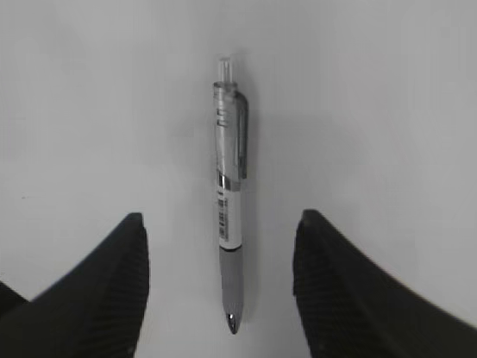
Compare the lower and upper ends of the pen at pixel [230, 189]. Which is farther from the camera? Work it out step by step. Ends: upper [229, 58]; lower [232, 333]
Axis, lower to upper (right, down, forward): x=0.00, y=-0.92, z=-0.38
Result: Lower.
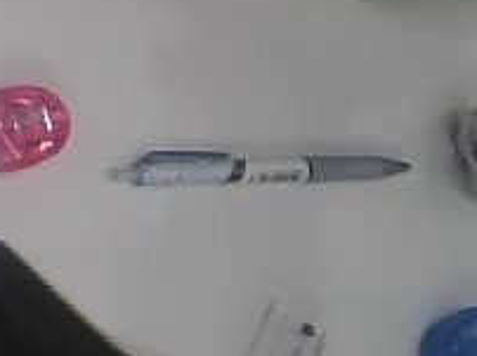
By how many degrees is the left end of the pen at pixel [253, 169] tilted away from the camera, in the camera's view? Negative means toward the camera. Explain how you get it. Ends: left [111, 169]; right [409, 169]
Axis, right to left (right, down, forward): x=-0.85, y=0.03, z=-0.53
Result: -33
